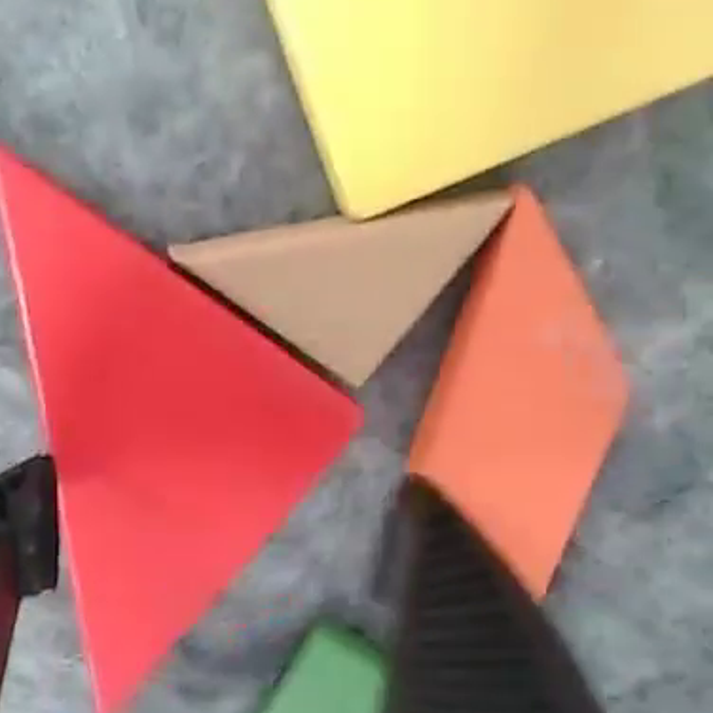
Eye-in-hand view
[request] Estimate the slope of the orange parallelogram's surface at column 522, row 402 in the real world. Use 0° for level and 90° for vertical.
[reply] 3 deg
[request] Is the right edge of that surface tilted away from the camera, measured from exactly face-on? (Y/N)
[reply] Y
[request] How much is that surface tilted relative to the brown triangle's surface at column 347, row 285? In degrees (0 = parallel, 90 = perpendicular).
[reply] 14 deg
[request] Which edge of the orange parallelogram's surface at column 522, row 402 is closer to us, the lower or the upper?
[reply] upper
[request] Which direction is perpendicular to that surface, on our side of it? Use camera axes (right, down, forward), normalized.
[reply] [0.25, 0.26, -0.93]
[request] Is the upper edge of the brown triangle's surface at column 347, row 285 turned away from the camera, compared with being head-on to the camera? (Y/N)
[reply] N
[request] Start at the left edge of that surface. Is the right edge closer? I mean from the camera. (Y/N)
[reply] N
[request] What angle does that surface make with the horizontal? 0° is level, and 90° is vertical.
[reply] 12 deg
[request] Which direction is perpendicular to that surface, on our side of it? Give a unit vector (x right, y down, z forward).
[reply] [0.24, 0.49, -0.84]
